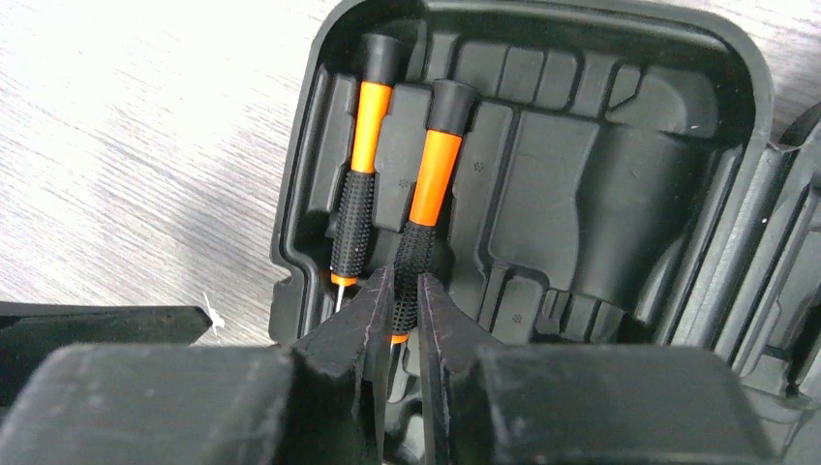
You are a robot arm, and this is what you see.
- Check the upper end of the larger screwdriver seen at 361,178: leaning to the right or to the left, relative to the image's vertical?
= to the right
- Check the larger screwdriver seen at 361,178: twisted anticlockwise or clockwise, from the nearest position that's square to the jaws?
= clockwise
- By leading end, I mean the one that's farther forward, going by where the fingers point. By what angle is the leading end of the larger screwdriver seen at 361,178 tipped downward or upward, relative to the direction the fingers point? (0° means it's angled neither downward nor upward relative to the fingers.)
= upward by 54°
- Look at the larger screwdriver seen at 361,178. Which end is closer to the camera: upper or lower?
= the upper end
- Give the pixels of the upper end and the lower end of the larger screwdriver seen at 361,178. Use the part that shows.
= 385,35 and 339,312
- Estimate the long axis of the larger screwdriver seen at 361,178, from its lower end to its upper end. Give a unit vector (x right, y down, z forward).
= (0.19, -0.95, -0.24)
